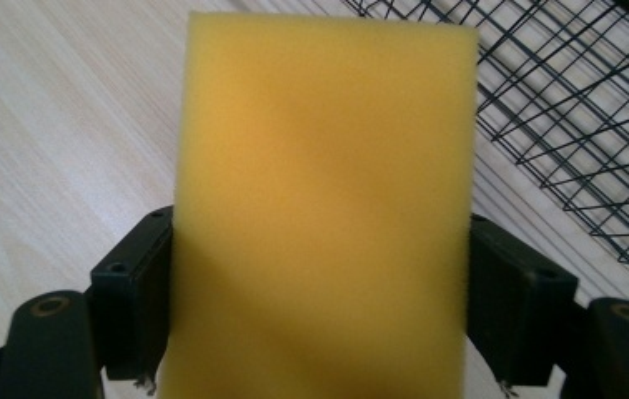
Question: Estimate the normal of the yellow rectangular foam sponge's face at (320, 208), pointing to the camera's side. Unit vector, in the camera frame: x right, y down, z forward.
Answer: (0.10, 0.00, -1.00)

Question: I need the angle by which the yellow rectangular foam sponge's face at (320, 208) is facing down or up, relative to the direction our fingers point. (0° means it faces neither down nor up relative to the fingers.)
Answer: 18° up

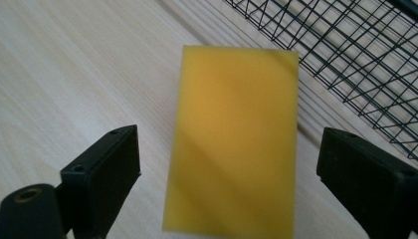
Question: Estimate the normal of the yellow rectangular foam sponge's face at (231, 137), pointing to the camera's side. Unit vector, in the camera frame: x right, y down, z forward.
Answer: (-0.08, -0.18, -0.98)

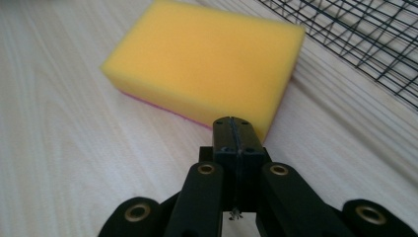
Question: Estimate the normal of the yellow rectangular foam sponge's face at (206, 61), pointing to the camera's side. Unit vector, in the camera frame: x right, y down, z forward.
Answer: (-0.10, -0.40, -0.91)

